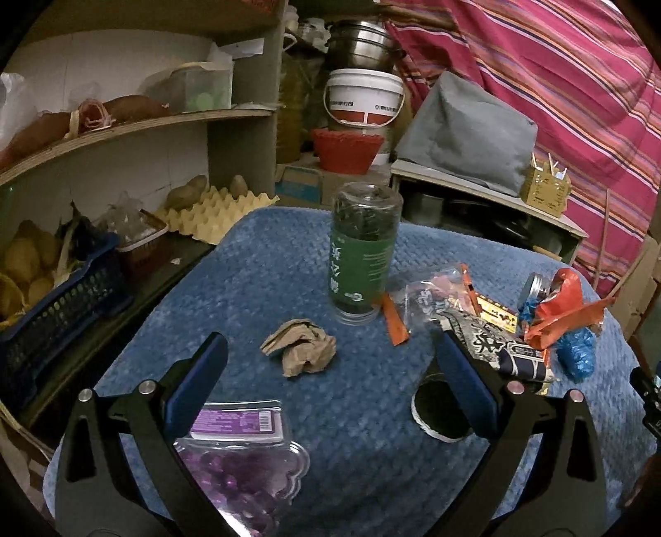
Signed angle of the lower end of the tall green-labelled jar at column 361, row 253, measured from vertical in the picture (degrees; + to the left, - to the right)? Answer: 7
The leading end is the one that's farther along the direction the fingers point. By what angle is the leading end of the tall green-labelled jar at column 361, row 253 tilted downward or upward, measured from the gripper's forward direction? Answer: 73° down
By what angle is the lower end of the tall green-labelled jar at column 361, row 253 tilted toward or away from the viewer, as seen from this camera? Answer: 32° away
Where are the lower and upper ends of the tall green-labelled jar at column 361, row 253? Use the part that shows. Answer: column 352, row 323 and column 368, row 182
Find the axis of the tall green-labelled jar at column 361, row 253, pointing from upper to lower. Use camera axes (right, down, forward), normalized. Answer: x=-0.04, y=0.84, z=0.55
